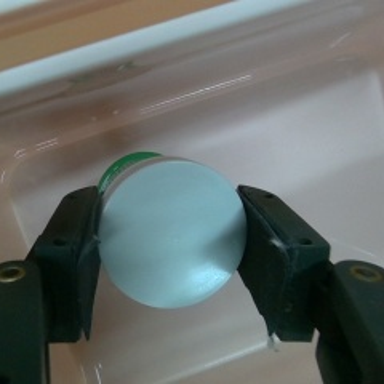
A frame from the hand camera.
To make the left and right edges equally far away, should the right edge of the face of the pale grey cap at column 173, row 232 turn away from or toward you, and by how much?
Turn it toward me by 11°

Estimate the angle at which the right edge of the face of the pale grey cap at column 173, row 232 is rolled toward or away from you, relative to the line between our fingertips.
Away by 5°

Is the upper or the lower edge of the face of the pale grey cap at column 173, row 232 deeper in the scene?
Lower

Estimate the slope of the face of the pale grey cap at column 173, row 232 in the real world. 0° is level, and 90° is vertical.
5°

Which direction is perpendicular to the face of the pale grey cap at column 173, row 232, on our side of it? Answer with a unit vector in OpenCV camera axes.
[0.24, 0.08, -0.97]

